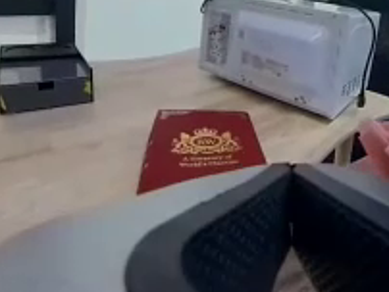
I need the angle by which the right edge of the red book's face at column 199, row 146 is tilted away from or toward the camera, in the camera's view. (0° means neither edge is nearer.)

0 deg

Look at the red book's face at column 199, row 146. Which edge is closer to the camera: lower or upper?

lower

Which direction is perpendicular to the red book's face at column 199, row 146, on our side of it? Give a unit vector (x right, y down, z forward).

[-0.01, -0.82, -0.57]

